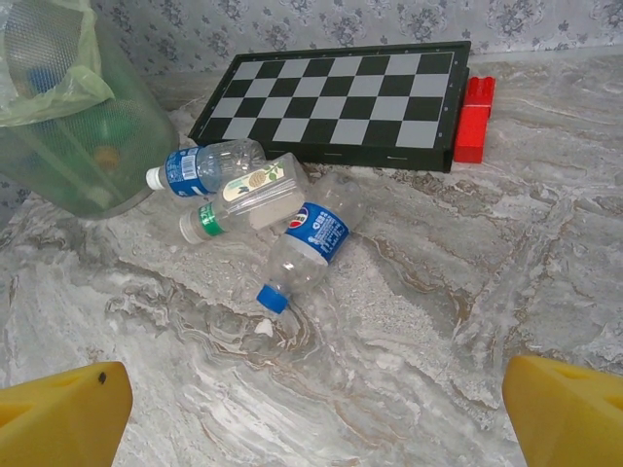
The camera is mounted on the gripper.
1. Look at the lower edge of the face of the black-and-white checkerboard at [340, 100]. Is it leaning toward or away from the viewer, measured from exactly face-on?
toward
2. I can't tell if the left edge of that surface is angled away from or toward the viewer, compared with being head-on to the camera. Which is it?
away
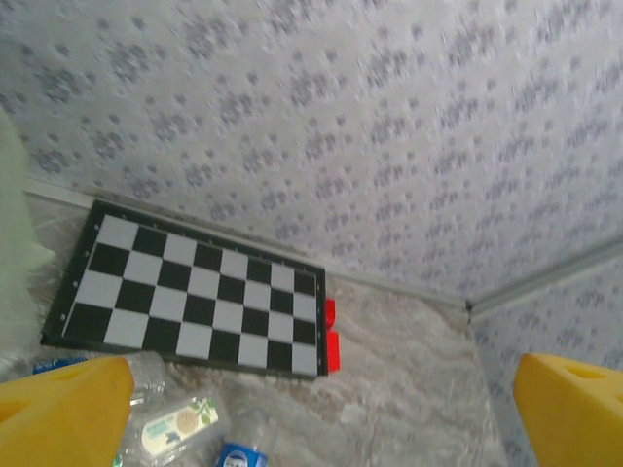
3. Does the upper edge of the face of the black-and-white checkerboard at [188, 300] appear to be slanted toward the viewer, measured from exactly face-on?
no
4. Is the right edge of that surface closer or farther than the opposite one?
farther
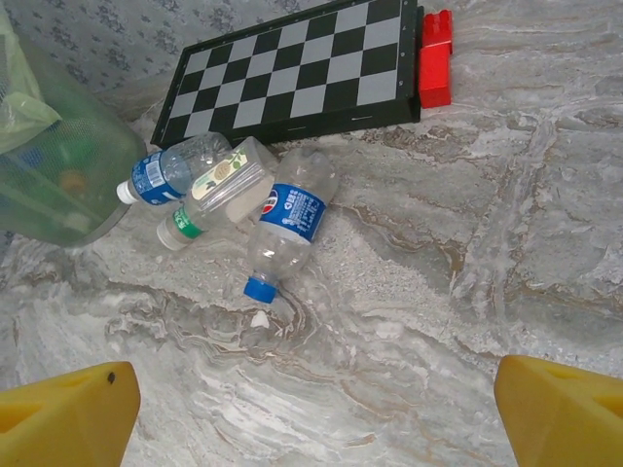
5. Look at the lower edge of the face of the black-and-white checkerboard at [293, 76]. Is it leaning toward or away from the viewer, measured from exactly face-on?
toward
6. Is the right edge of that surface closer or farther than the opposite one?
closer
